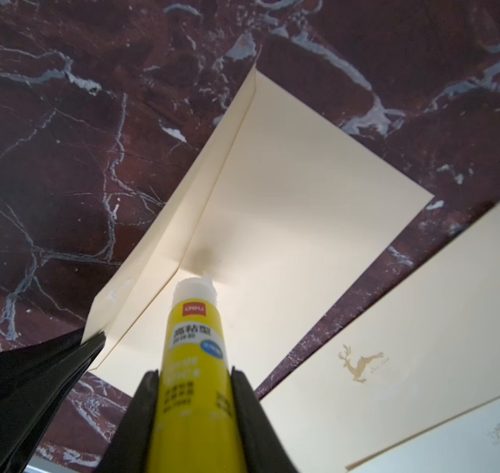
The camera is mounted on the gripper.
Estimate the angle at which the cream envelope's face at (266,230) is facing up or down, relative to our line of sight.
down by 19°

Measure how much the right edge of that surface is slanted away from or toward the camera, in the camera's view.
away from the camera by 9°

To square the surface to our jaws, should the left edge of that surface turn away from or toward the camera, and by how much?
turn it toward the camera by 6°

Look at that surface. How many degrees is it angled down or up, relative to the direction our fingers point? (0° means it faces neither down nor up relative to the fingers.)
up by 7°

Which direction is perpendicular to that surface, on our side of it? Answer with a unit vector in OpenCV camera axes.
(0.09, 0.35, -0.93)

